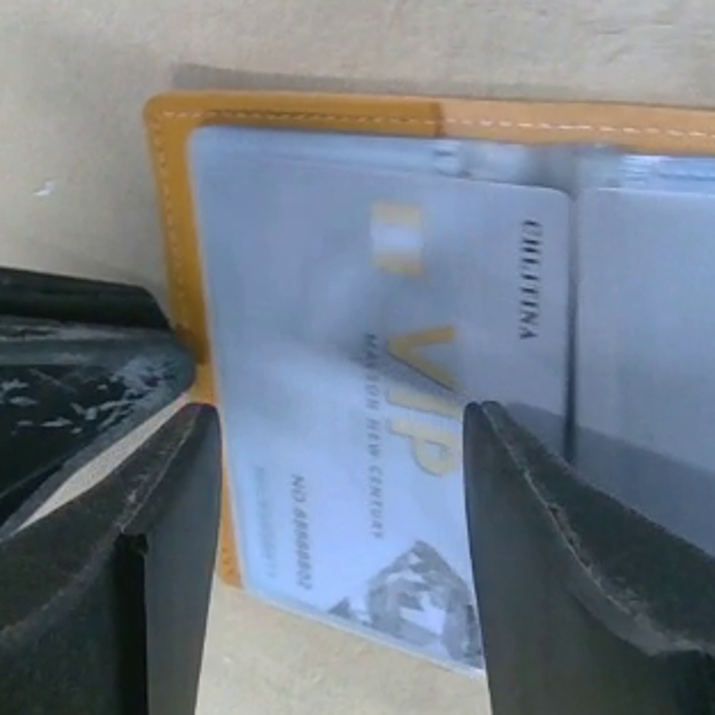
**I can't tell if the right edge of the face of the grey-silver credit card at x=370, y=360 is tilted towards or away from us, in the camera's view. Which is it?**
Towards us

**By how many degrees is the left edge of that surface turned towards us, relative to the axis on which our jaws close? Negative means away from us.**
-33

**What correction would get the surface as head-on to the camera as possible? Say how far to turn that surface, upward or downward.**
Turn it upward by 23 degrees

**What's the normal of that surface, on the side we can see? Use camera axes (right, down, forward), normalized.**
(-0.55, 0.33, -0.77)

